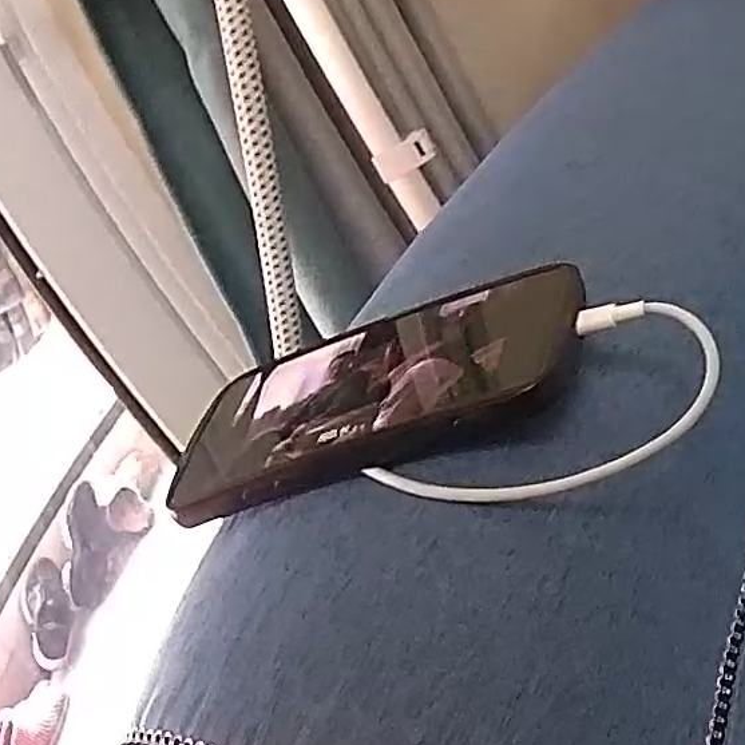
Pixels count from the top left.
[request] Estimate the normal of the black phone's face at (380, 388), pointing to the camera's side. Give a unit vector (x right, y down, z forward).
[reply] (-0.47, -0.76, -0.45)
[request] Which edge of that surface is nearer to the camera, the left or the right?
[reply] Right
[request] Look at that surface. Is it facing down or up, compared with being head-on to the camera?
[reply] Up
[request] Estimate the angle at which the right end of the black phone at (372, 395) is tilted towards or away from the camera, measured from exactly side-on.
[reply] Towards by 25°
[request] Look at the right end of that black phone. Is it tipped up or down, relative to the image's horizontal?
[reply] Up
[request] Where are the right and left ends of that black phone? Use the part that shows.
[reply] (592, 317) and (161, 490)
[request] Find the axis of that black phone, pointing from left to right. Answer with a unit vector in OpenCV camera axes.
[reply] (0.87, -0.30, -0.40)
